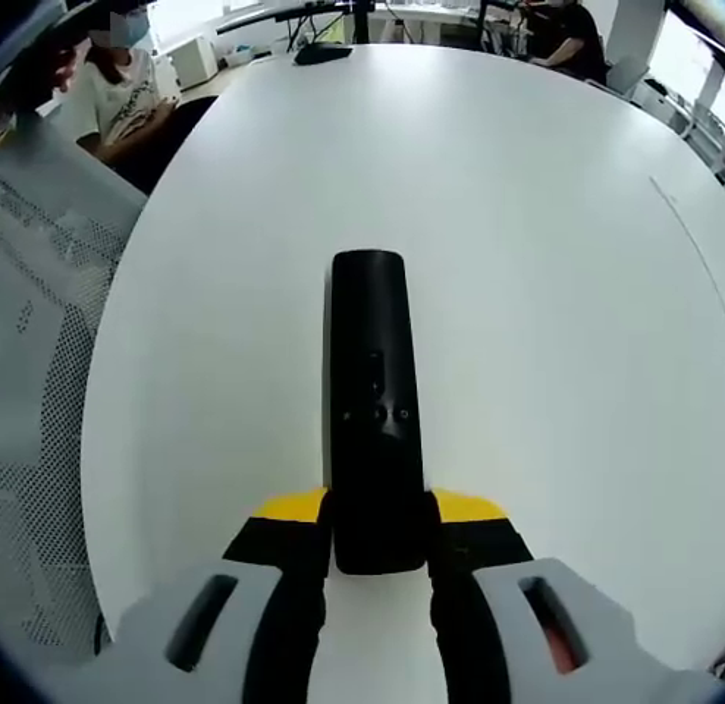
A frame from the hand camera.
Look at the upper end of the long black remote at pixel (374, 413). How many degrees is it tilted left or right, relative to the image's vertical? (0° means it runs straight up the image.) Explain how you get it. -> Ends: upper (366, 251); lower (383, 574)
Result: left by 3 deg
